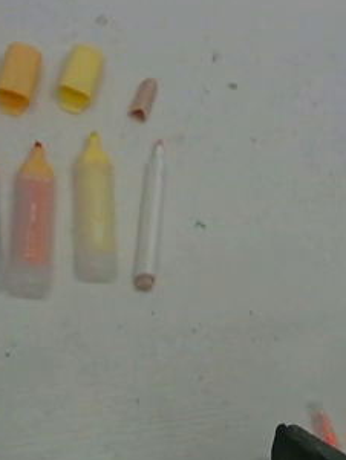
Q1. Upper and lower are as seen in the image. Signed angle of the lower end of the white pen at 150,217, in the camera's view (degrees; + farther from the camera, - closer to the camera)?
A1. -33

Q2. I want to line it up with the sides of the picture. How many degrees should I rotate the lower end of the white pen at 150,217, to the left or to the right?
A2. turn it right by 6°

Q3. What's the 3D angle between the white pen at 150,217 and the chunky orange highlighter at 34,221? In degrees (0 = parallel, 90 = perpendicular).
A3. 8°

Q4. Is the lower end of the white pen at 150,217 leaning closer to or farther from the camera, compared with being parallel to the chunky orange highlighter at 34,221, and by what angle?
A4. closer by 5°

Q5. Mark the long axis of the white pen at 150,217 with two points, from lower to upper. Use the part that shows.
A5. 142,291 and 159,139

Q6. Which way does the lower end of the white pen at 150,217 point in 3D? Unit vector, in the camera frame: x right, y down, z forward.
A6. (-0.08, 0.85, -0.53)

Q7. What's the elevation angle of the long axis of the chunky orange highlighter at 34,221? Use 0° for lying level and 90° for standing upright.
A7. 1°

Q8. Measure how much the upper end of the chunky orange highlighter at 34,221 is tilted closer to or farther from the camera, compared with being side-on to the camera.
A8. farther by 27°

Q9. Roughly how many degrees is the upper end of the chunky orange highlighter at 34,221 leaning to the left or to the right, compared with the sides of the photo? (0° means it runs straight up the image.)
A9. right by 4°

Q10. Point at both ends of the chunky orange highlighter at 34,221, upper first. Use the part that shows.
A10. 39,142 and 29,297

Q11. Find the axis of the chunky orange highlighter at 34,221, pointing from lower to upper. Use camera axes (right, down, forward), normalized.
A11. (-0.01, -0.89, 0.45)

